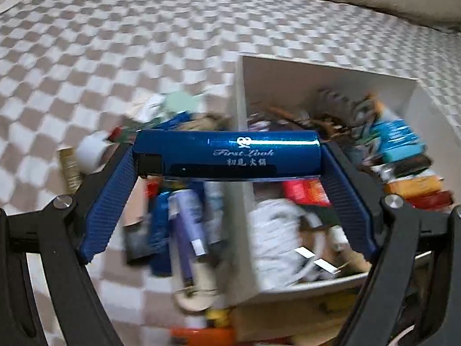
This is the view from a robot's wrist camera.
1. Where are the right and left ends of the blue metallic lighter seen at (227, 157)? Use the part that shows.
(321, 155) and (132, 152)
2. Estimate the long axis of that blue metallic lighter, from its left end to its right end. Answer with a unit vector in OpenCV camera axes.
x=1.00, y=0.01, z=-0.03
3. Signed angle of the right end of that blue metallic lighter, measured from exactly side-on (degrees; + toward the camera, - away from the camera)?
3
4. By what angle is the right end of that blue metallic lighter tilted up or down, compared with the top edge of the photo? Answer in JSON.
{"direction": "down", "degrees": 1}
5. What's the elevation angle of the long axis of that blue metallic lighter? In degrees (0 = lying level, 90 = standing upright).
15 degrees
